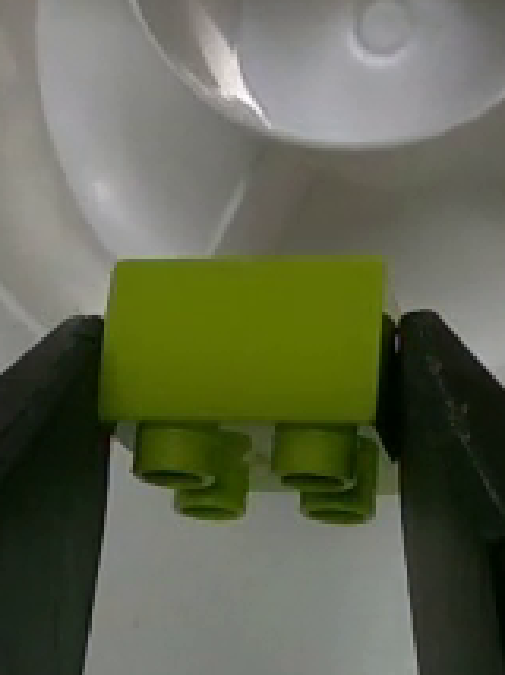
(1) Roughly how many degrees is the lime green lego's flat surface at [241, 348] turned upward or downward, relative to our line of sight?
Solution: 17° upward
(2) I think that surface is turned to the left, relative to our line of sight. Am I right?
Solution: yep
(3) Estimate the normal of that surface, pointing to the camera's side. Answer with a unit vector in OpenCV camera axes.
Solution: x=-0.13, y=-0.31, z=-0.94
